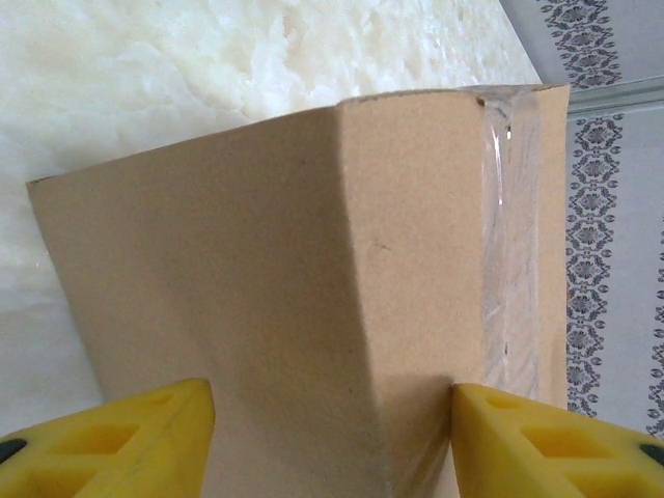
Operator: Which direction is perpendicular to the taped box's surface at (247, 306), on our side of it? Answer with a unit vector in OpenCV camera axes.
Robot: [-0.62, 0.30, -0.72]
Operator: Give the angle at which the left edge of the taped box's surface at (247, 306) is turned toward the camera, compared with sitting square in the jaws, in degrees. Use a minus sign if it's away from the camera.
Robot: -39
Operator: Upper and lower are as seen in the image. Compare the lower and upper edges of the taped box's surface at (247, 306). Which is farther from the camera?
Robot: lower
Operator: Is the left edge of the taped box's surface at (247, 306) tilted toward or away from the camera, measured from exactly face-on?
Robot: away
